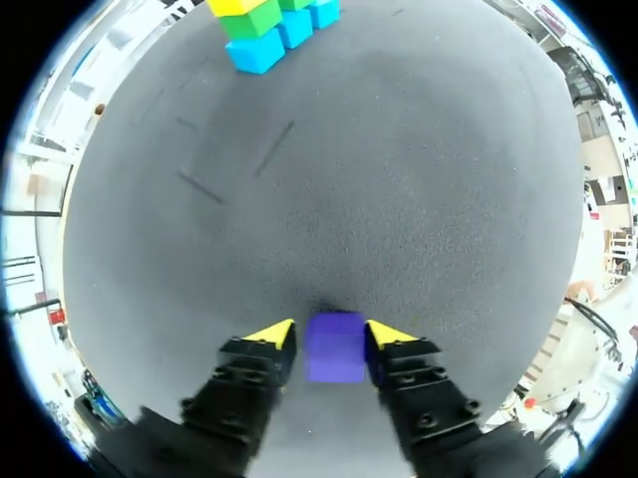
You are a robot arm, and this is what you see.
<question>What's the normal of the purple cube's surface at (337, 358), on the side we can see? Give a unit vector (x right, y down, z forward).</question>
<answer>[-0.04, 0.04, -1.00]</answer>
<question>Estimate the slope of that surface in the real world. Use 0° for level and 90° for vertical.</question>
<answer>2 degrees</answer>
